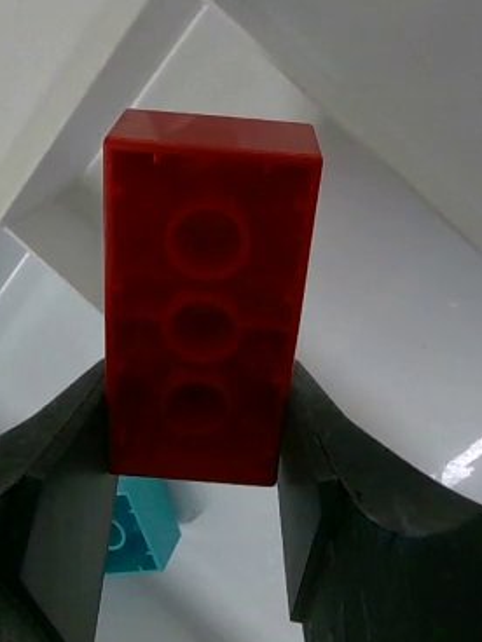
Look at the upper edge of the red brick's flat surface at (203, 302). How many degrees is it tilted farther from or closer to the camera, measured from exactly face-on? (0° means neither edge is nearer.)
28 deg closer

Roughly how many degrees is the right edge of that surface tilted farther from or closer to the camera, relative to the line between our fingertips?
0 deg

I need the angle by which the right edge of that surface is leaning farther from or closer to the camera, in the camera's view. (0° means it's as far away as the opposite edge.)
3 deg closer

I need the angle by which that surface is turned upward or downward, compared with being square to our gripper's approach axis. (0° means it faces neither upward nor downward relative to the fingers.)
23 deg up

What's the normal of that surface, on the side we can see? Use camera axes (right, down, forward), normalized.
(0.01, 0.49, -0.87)

